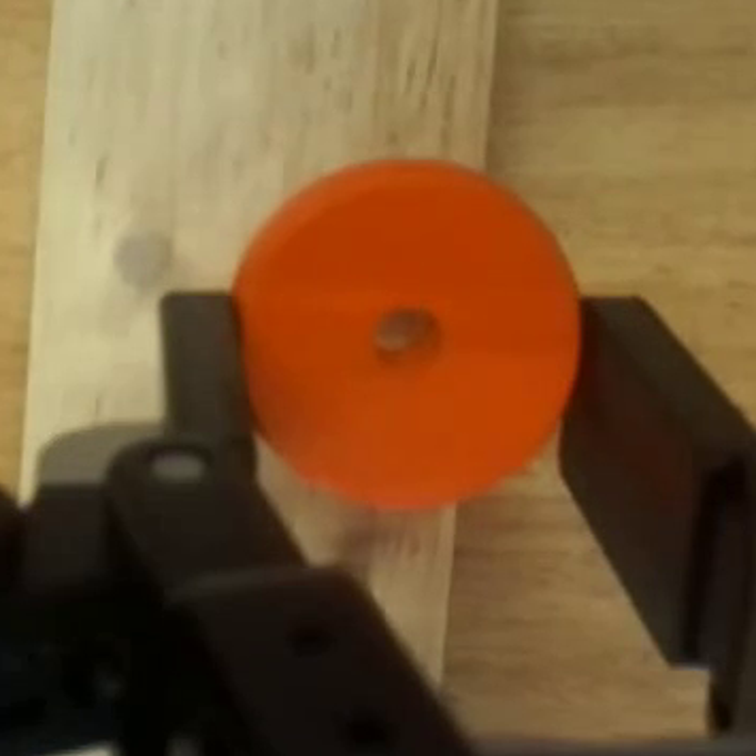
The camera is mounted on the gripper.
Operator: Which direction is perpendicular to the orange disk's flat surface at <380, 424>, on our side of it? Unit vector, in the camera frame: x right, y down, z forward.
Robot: x=0.12, y=0.26, z=-0.96
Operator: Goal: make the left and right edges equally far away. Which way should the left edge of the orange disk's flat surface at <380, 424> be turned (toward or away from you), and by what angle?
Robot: turn it away from me by 7 degrees
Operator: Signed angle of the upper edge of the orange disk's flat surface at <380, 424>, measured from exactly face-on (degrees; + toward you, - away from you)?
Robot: 17
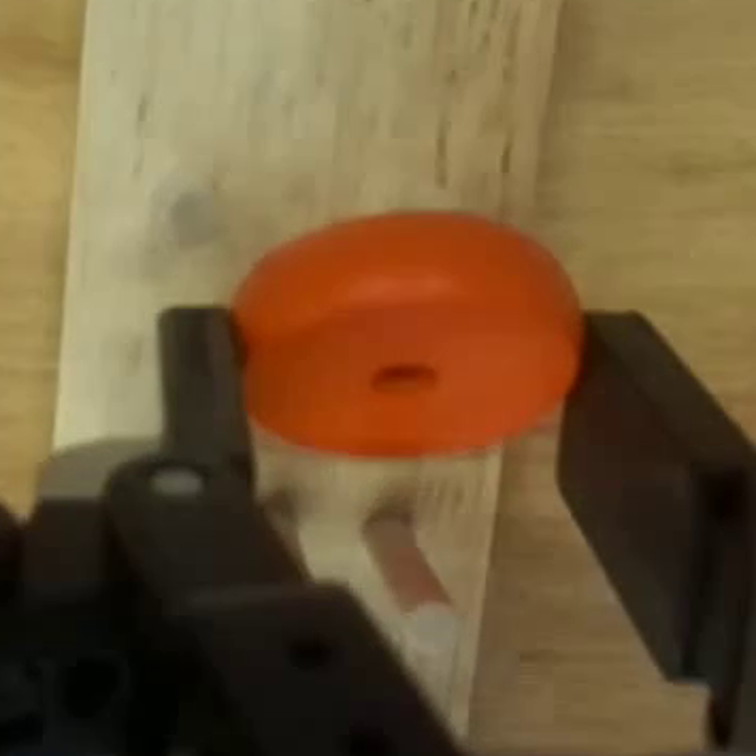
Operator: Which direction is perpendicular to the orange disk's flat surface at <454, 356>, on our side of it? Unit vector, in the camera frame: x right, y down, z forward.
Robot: x=0.09, y=0.71, z=-0.70
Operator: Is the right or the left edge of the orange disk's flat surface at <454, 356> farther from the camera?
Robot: the right edge
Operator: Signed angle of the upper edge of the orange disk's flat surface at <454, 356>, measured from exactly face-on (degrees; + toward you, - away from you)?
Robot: 45
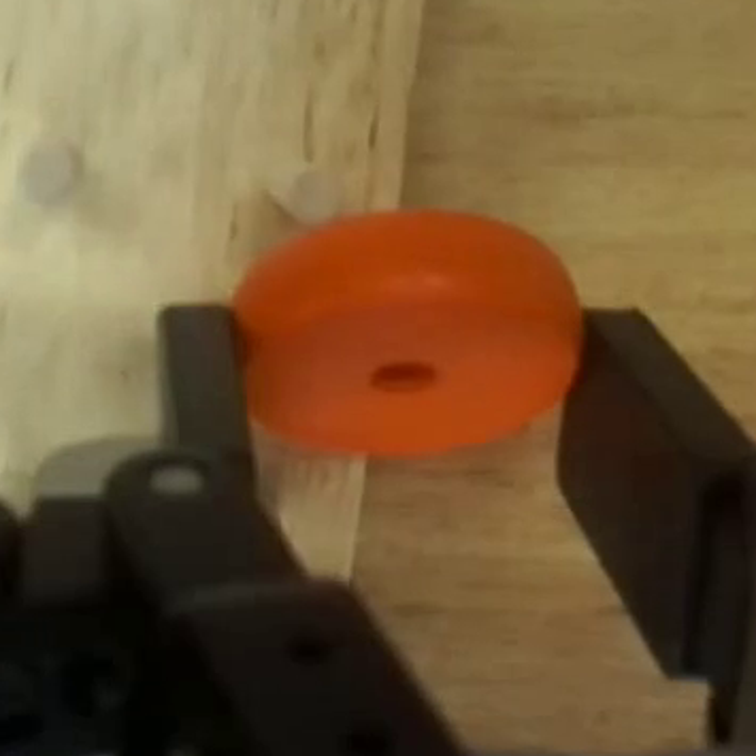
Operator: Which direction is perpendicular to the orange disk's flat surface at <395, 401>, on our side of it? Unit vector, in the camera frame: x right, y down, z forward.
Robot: x=0.11, y=0.78, z=-0.61
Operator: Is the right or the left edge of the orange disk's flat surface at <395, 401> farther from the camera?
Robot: the right edge
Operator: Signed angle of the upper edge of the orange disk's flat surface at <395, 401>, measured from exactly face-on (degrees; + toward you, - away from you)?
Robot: 53
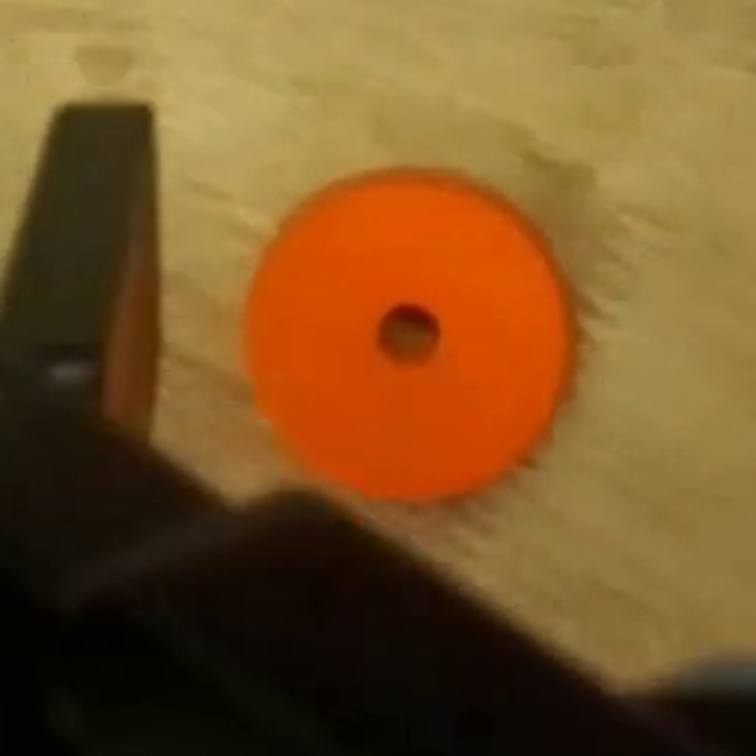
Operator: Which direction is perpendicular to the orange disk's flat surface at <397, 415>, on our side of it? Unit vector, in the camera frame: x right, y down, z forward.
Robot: x=-0.04, y=0.24, z=-0.97
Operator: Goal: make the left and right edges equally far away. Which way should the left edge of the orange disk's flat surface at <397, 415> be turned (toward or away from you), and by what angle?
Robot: turn it toward me by 2 degrees
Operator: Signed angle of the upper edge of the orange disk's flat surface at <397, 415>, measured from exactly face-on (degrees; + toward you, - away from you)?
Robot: 15
